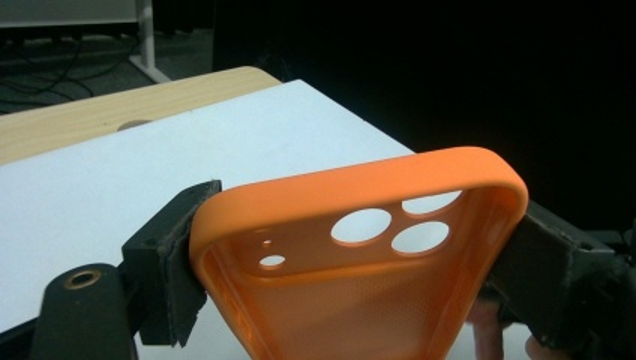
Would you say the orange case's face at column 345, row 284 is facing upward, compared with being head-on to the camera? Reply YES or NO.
NO
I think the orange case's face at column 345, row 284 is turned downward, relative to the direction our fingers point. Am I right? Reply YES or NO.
YES
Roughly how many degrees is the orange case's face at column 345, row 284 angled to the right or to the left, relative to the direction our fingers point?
right by 5 deg
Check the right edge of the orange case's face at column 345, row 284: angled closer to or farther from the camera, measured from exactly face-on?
farther
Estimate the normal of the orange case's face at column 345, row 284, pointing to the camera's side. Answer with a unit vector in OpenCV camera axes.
(0.08, 0.63, -0.77)
